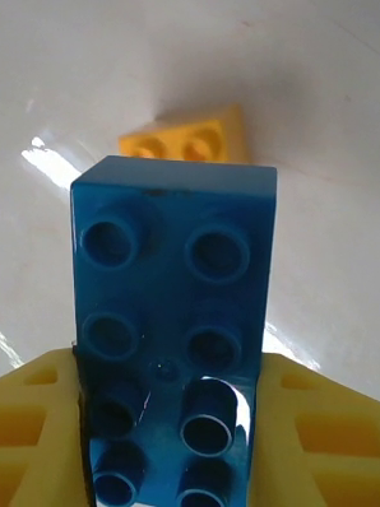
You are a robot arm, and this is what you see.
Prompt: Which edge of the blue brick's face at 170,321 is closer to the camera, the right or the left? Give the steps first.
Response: Normal (right, down, forward): [-0.12, 0.36, -0.93]
Result: right

